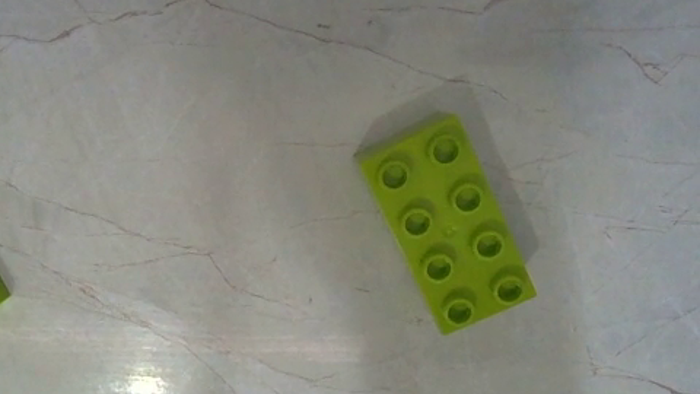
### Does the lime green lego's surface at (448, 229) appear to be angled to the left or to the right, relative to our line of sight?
Right.

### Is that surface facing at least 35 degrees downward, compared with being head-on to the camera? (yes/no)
No.

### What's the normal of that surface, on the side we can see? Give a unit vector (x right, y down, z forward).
[0.10, 0.17, -0.98]

